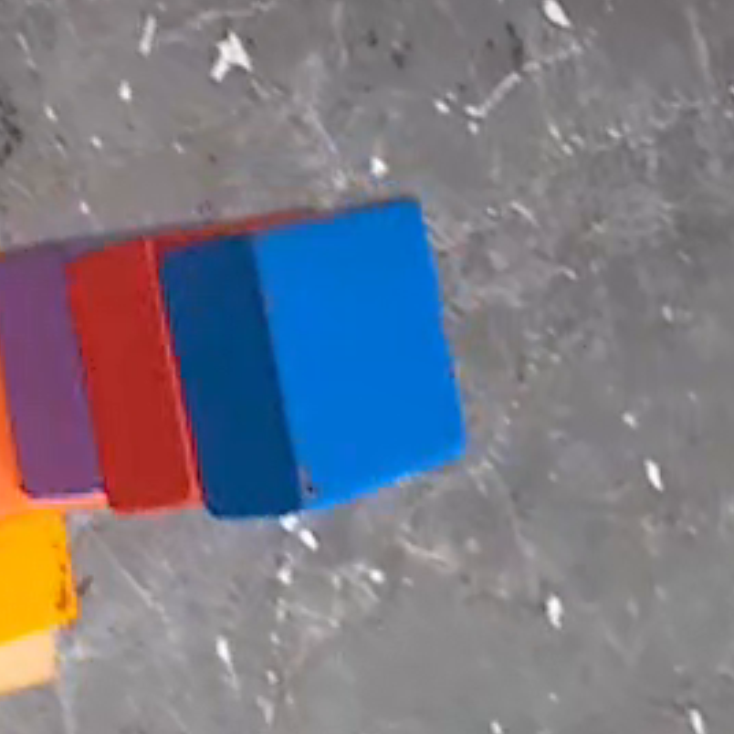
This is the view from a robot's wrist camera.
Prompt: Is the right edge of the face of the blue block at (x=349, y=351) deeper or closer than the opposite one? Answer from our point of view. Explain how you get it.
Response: Normal (right, down, forward): [0.70, -0.09, -0.70]
Result: deeper

